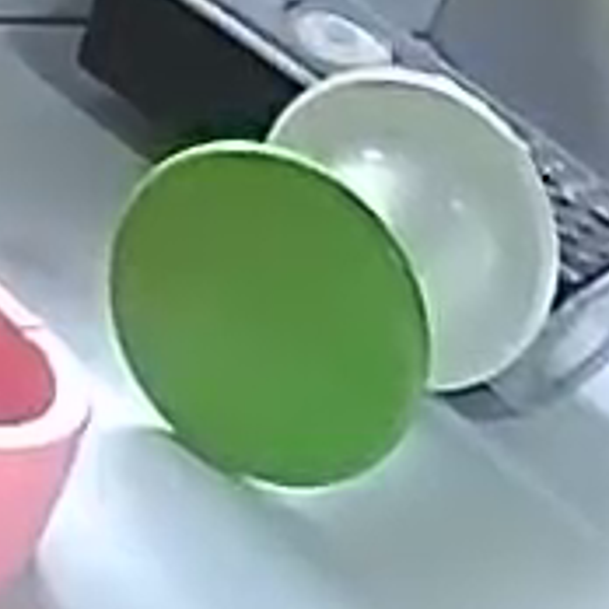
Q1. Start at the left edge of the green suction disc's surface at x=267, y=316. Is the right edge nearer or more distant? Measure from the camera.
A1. nearer

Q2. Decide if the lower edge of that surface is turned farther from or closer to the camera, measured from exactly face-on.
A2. farther

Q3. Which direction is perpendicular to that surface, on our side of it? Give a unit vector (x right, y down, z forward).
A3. x=-0.45, y=0.23, z=-0.86

